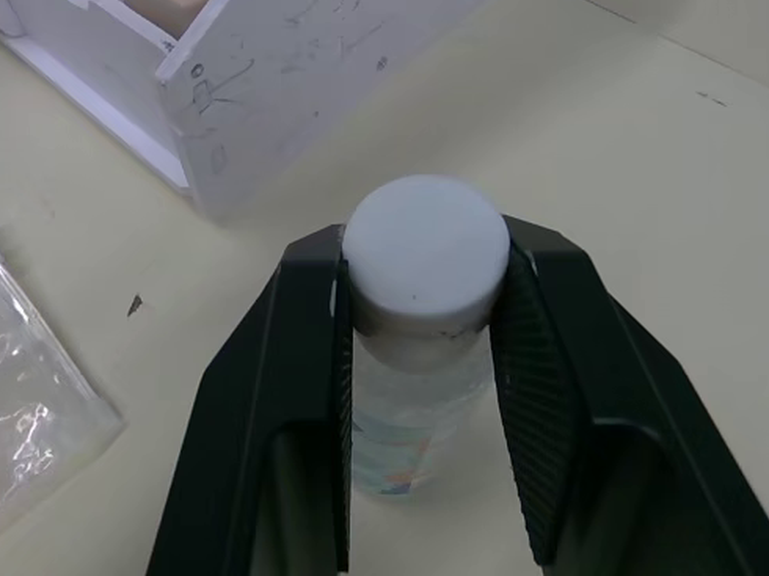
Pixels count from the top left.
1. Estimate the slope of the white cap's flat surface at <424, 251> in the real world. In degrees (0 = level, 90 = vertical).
7°
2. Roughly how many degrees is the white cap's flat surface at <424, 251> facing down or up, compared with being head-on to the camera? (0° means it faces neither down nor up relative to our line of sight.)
34° up
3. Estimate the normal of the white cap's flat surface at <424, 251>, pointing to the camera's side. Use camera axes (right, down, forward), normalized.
(-0.02, -0.52, -0.86)
